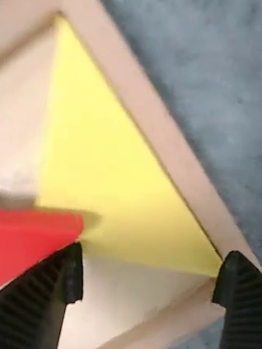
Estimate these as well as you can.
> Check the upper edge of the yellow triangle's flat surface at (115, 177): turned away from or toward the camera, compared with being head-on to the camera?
Toward the camera.
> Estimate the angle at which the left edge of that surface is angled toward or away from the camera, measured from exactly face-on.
4° toward the camera.
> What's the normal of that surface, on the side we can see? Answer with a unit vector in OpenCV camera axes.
(0.10, 0.28, -0.95)
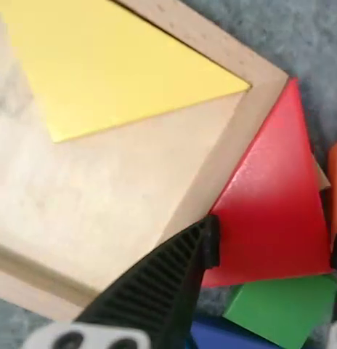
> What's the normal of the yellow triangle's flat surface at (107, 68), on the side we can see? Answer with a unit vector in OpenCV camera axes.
(-0.10, 0.25, -0.96)
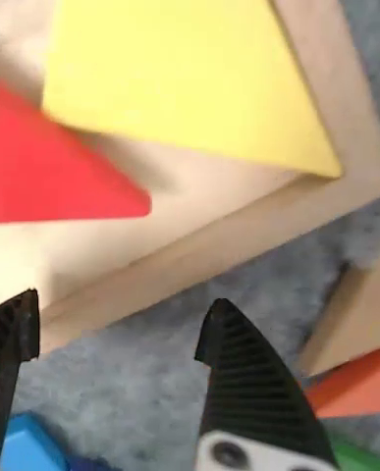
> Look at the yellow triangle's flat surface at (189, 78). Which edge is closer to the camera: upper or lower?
The upper edge.
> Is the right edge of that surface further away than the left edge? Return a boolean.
True
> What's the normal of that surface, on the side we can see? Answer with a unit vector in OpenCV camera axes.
(0.20, 0.46, -0.87)
